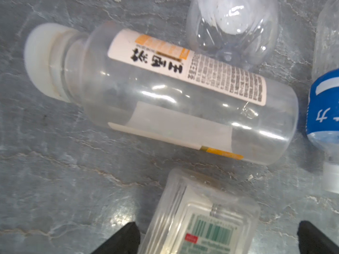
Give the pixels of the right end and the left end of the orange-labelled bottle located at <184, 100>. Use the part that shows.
<295, 132> and <23, 54>
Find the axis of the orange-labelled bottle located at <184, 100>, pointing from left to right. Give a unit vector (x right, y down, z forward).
(0.97, 0.23, -0.10)
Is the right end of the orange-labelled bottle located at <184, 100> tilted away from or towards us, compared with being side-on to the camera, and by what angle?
Towards by 4 degrees
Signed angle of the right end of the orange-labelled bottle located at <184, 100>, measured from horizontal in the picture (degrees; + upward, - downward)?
-16
